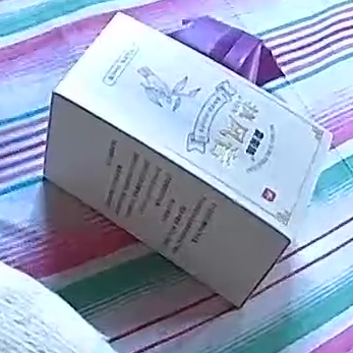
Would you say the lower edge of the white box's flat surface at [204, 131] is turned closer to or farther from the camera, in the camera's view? closer to the camera
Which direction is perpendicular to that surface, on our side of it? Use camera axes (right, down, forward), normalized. x=0.23, y=-0.53, z=-0.82
